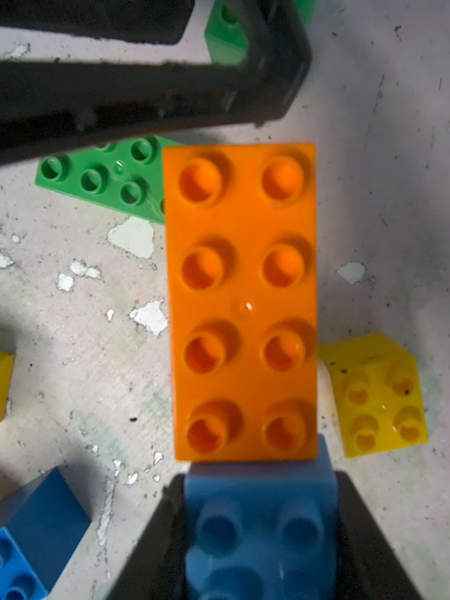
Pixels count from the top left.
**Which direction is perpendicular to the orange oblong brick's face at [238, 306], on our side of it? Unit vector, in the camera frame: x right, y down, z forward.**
x=-0.04, y=0.13, z=-0.99

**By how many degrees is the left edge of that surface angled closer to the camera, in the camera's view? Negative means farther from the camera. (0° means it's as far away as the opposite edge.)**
0

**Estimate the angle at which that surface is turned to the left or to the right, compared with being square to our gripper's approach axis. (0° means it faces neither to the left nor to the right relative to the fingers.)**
Right by 2°.

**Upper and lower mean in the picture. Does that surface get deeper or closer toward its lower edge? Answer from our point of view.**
Deeper.

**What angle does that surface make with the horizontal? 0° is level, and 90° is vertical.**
2°.

